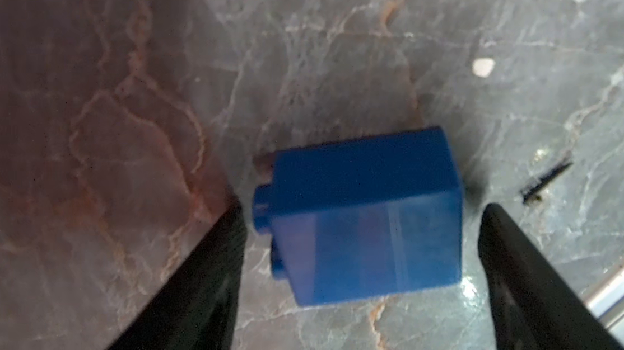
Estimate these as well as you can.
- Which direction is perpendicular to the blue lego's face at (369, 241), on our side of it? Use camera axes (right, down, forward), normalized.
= (-0.05, 0.73, -0.68)
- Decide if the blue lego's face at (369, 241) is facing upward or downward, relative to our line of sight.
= down
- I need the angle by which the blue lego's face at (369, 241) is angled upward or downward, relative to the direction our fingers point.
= up by 1 degree
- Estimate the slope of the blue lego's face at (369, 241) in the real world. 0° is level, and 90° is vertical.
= 3 degrees
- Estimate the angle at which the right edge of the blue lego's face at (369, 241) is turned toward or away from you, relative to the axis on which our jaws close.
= away by 2 degrees
